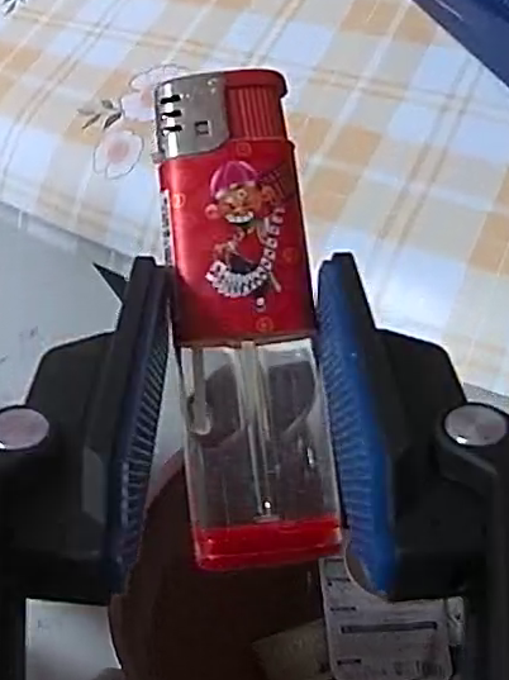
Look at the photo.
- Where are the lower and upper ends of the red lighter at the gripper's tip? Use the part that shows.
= 270,565 and 223,71
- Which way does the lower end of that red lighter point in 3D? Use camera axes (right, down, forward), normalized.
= x=0.10, y=0.99, z=-0.06
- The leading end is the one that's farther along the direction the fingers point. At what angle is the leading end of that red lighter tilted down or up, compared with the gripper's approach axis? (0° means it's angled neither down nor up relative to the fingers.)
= 53 degrees up.
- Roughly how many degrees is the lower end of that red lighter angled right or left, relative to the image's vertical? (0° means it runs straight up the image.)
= 5 degrees right.
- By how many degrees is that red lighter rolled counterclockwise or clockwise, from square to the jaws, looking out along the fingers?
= 7 degrees counterclockwise.
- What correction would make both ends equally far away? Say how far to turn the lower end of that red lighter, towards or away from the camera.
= Turn it 5 degrees away from the camera.
